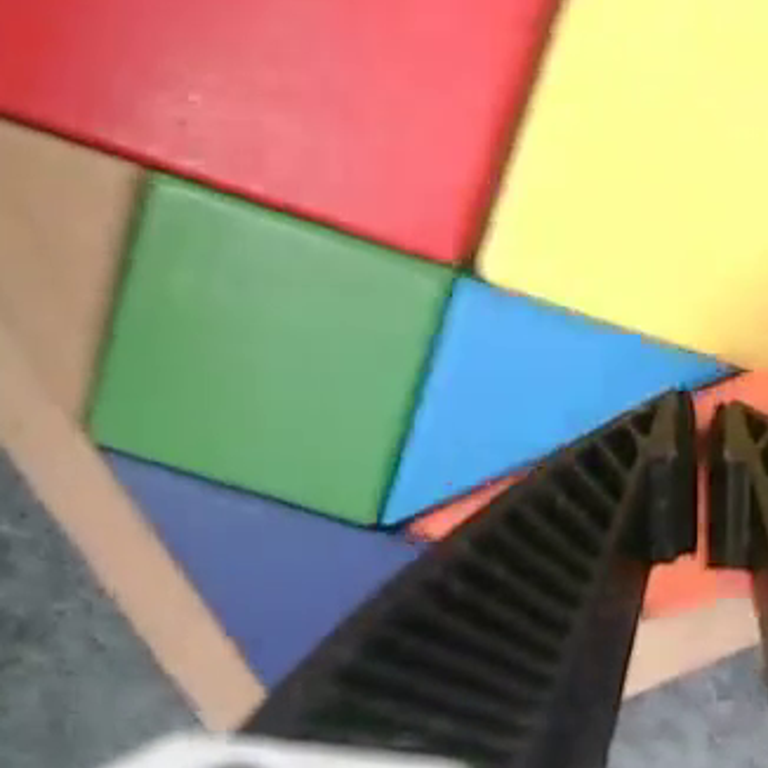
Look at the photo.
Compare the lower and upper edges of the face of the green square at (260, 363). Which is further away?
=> lower
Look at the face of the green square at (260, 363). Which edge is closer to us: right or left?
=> right
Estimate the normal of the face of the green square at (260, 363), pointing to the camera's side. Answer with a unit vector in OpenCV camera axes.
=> (-0.31, 0.38, -0.87)
